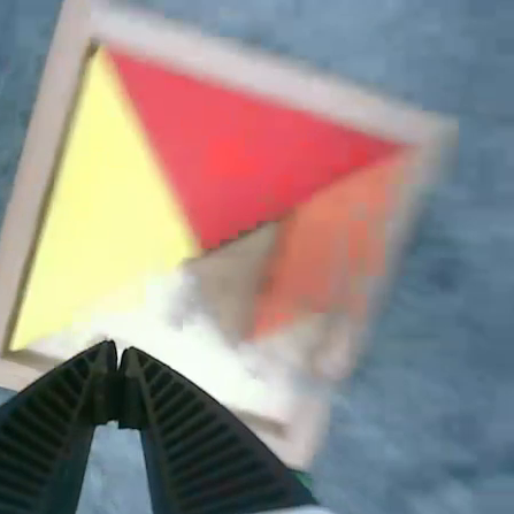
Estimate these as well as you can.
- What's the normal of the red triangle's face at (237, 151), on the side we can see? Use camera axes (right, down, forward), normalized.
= [0.19, 0.18, -0.96]
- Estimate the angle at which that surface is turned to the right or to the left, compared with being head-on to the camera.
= right by 9°
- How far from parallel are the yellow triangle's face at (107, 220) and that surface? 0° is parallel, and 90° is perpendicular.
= 1°
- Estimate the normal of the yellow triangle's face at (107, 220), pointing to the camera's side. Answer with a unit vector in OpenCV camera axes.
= [0.18, 0.20, -0.96]
